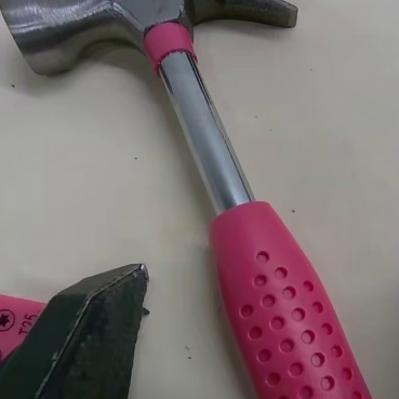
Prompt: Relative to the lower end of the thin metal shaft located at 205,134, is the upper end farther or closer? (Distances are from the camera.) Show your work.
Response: Ends: upper 172,53; lower 235,207
Axis, lower to upper (right, down, forward): x=-0.33, y=-0.87, z=0.37
Result: farther

